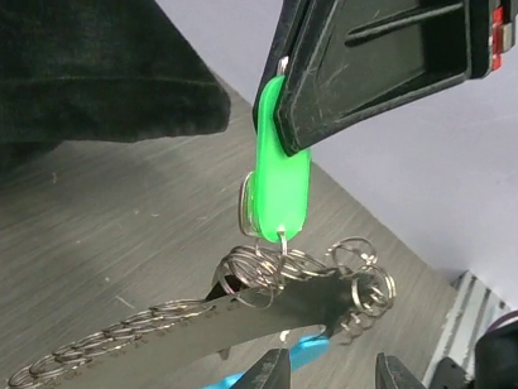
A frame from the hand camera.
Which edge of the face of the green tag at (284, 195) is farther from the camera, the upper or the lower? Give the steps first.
Normal (right, down, forward): (0.58, 0.15, -0.80)
Result: the lower edge
